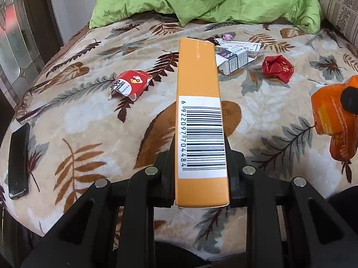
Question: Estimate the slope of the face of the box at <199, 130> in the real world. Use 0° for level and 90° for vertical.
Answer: 21°

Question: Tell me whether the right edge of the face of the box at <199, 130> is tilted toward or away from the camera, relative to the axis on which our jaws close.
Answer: away

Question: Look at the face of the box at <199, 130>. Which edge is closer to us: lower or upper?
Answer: lower

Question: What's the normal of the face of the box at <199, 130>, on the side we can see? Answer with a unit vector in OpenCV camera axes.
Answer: (0.05, -0.28, -0.96)

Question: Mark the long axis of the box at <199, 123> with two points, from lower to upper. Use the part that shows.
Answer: <202, 207> and <196, 37>

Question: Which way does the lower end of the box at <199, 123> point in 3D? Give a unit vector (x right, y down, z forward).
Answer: (-0.01, 0.96, -0.28)

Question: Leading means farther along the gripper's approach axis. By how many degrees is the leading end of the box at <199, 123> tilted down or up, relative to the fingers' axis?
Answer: 45° up

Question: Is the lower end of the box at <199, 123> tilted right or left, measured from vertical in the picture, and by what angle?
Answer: 2° right

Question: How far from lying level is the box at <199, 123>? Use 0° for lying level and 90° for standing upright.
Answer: 19°

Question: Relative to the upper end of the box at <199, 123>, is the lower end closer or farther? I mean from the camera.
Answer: closer

